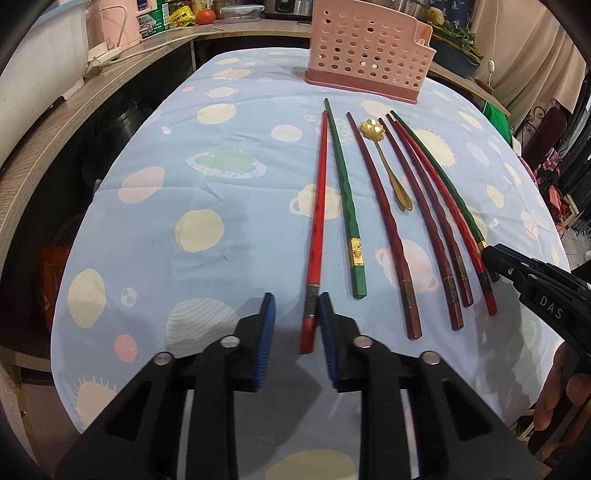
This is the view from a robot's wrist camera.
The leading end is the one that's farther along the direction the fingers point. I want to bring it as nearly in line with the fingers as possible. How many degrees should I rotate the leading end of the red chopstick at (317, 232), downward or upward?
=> Turn it down by 45°
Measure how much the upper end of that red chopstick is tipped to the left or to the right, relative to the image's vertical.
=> Right by 5°
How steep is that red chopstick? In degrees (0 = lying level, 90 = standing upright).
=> 0°
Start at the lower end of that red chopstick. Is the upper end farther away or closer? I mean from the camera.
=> Farther away
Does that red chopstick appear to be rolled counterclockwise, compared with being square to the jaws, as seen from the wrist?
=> No
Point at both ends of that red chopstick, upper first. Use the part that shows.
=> (325, 110) and (305, 354)
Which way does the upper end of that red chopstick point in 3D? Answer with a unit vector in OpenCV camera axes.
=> (0.12, -0.87, 0.48)
